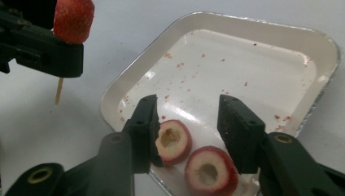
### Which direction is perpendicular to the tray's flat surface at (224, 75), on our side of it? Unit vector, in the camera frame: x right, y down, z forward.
x=-0.34, y=-0.54, z=-0.77

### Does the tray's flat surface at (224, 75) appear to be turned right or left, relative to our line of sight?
left

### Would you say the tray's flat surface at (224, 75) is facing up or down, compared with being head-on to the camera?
up

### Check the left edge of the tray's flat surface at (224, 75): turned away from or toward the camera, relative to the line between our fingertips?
away

